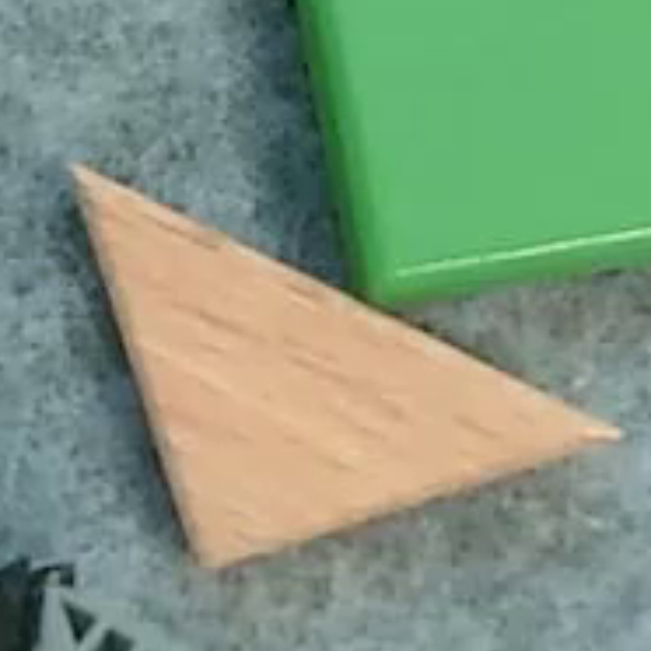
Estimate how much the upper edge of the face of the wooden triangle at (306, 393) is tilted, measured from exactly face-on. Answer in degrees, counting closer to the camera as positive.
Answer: -3
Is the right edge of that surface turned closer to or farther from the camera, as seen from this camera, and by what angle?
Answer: farther by 4 degrees
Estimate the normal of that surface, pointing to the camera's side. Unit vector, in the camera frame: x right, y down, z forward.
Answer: [0.08, -0.10, -0.99]
